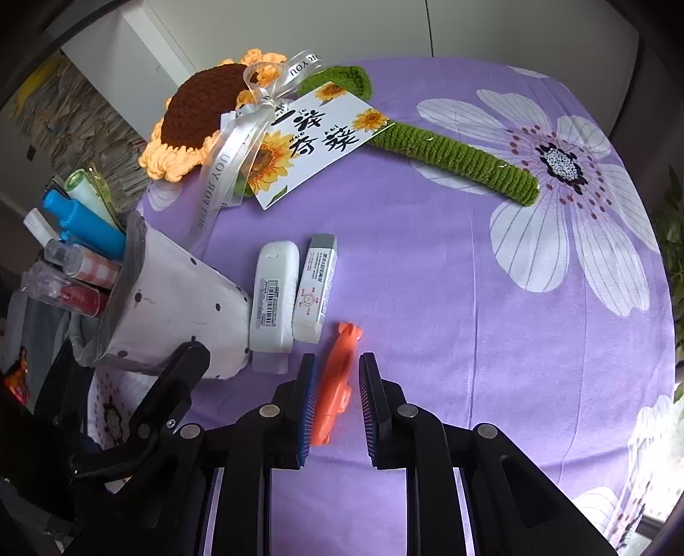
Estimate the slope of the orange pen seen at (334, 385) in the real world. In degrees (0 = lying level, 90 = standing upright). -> 2°
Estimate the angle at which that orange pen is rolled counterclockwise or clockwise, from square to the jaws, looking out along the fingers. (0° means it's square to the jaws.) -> 16° CW
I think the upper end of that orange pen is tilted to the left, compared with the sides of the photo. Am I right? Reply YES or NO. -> NO
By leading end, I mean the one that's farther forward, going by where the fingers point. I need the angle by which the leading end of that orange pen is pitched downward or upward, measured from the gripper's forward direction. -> 58° up
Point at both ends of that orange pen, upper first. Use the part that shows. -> (350, 323) and (318, 446)
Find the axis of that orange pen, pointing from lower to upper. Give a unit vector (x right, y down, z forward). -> x=0.24, y=-0.91, z=0.34
